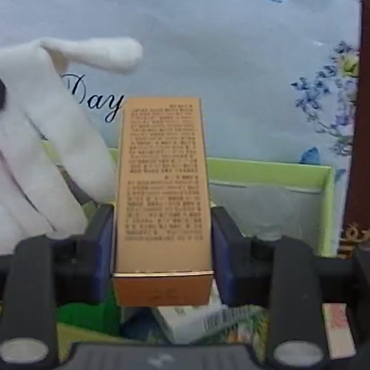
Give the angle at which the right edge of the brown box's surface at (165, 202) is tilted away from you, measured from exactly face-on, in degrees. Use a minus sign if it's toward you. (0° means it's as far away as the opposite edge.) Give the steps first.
Normal (right, down, forward): x=0.00, y=-0.59, z=-0.81
Result: -2
